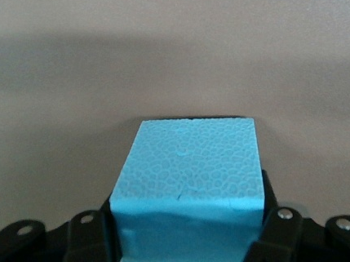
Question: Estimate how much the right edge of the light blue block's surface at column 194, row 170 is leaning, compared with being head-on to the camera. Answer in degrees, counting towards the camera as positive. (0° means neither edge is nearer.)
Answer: 5

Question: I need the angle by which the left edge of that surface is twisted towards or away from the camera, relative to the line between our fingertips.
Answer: away by 1 degree

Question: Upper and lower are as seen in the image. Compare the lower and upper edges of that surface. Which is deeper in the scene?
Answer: upper

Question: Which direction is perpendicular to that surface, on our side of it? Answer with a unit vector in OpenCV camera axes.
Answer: [-0.08, -0.85, -0.52]

